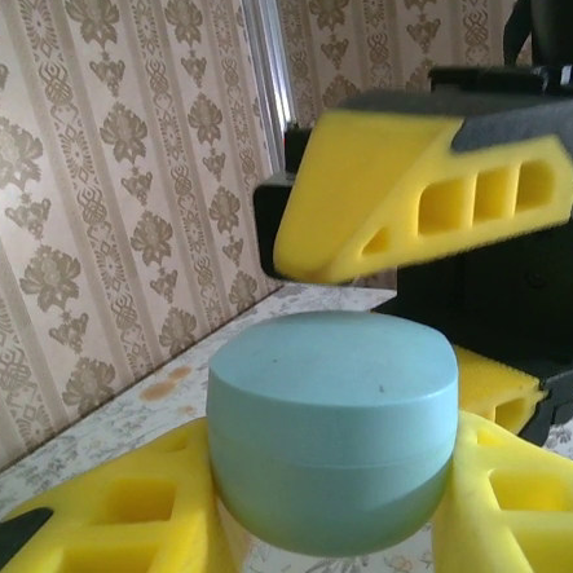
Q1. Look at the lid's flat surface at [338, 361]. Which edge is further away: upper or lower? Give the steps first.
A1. Normal (right, down, forward): [0.00, -0.95, -0.31]
Result: The upper edge.

